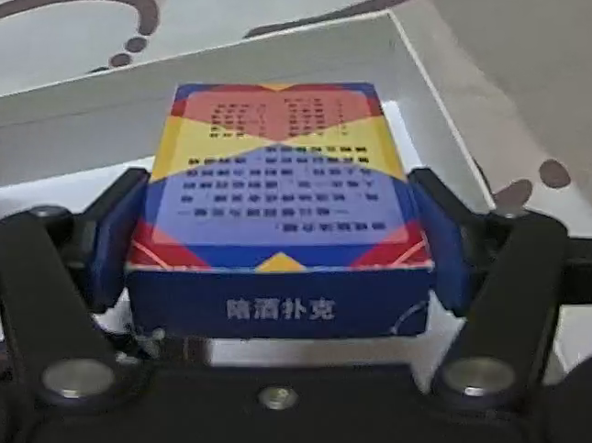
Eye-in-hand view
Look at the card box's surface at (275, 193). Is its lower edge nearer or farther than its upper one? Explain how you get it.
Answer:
Normal (right, down, forward): (-0.01, -0.71, -0.70)
Result: nearer
